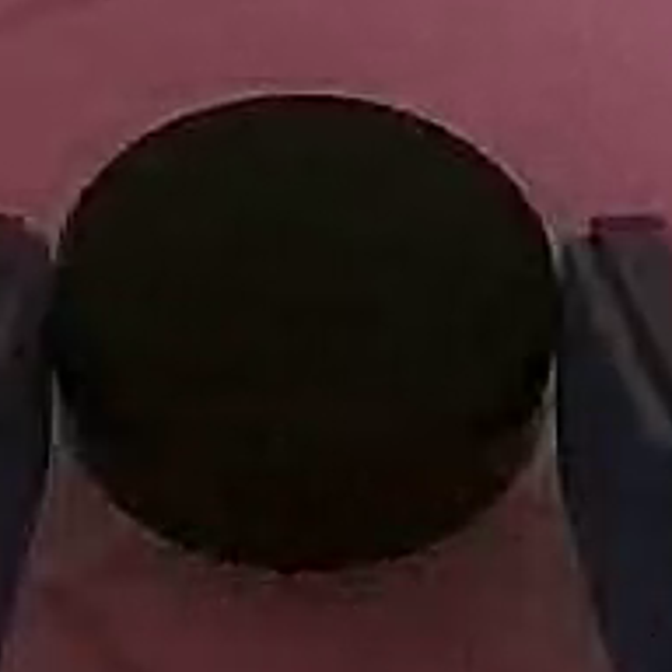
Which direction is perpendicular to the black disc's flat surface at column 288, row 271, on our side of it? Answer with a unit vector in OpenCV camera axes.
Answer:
x=0.12, y=-0.55, z=-0.82
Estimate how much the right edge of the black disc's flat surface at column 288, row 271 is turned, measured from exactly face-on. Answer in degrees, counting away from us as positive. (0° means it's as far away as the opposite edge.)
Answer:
8
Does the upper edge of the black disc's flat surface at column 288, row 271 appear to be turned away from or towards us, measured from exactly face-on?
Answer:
Away.
